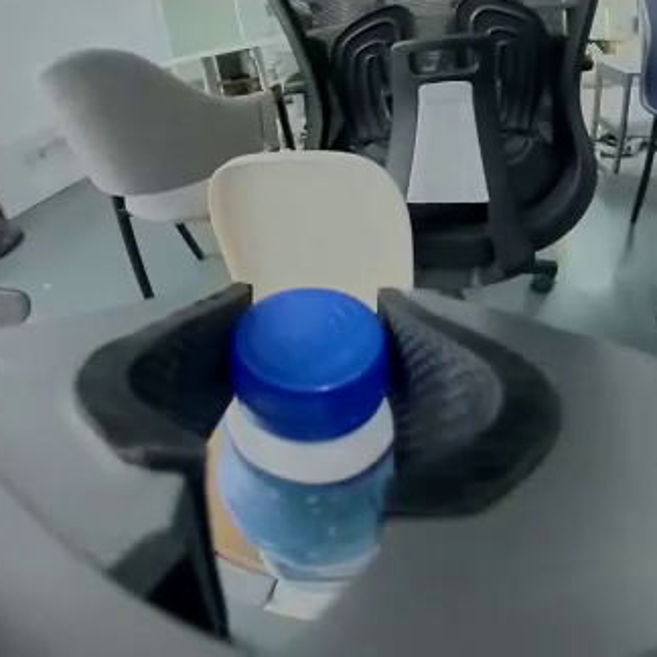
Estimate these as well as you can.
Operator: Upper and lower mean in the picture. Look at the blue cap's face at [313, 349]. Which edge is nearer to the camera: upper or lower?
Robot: lower
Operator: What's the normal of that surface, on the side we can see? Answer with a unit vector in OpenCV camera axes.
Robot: [0.01, -0.39, -0.92]
